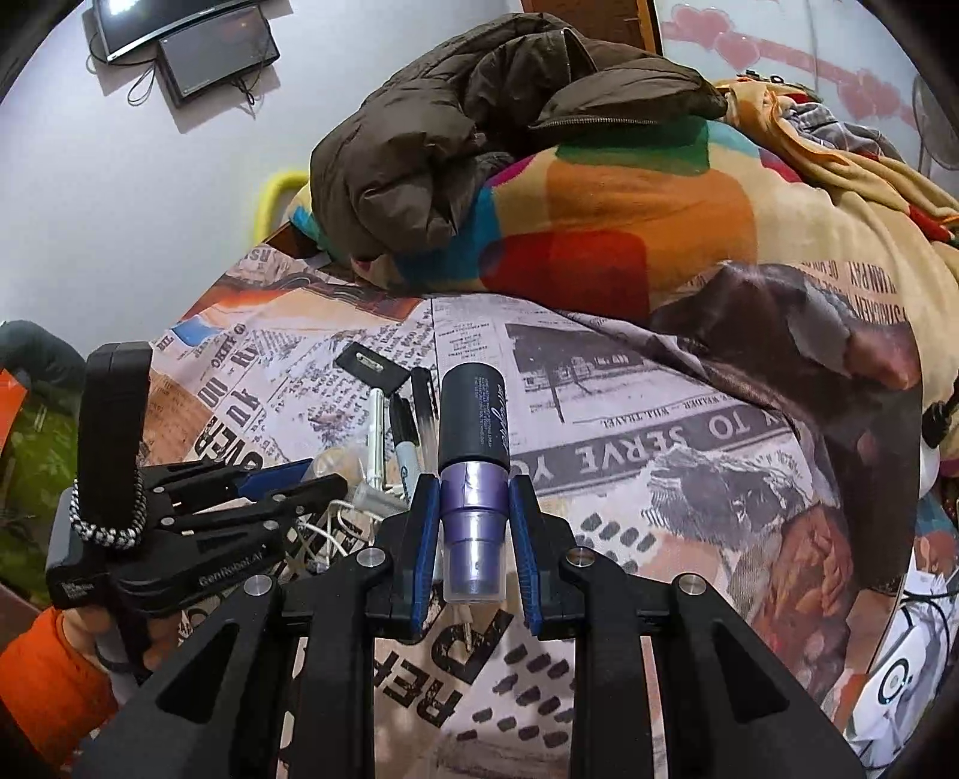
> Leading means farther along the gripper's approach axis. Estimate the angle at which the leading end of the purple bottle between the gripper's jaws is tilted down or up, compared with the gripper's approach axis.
41 degrees up
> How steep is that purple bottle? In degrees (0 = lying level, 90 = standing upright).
4 degrees
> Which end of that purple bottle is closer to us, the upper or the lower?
lower
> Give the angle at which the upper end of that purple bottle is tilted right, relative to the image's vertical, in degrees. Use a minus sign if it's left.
0
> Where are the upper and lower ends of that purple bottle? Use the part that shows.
(472, 362) and (474, 602)
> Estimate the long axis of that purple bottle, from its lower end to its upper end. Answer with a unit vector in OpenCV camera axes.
(-0.02, -0.82, 0.58)
